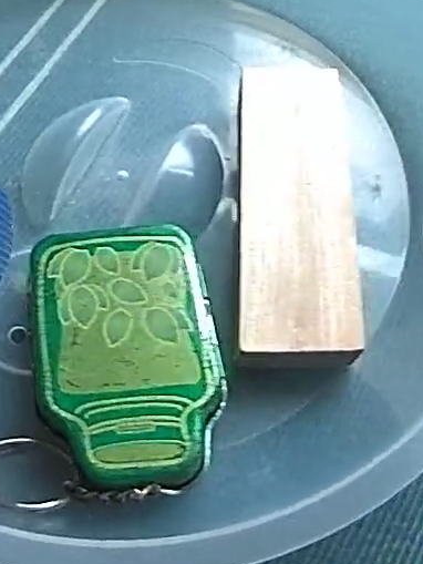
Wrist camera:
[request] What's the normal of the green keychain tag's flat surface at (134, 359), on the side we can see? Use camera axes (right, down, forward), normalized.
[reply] (0.03, -0.44, -0.90)
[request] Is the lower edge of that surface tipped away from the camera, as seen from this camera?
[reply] nope
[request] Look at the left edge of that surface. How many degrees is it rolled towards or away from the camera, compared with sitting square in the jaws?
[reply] 1 degree towards
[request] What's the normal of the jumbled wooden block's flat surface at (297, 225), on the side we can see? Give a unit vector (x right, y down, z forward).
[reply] (0.02, -0.41, -0.91)
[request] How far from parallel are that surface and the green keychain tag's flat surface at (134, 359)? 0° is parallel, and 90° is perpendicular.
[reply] 3 degrees
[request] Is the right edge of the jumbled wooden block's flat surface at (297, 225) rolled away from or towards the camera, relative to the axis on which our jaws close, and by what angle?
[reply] 0 degrees
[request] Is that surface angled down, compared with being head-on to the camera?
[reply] nope
